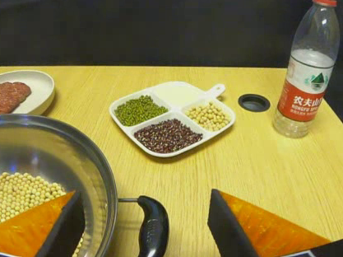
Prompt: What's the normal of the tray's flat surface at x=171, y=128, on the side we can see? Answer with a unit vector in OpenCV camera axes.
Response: x=-0.01, y=-0.74, z=-0.67

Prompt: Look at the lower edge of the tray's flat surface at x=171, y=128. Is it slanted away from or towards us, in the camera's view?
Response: Towards

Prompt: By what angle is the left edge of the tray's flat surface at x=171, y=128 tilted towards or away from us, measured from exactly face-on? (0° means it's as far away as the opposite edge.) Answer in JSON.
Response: {"direction": "away", "degrees": 1}

